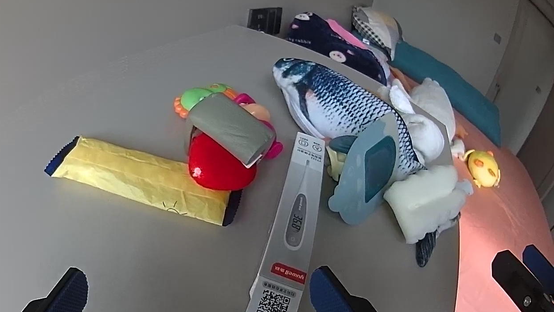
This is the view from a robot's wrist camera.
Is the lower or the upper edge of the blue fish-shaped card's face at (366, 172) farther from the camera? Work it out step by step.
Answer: Normal (right, down, forward): [0.65, 0.19, -0.73]
Result: the lower edge
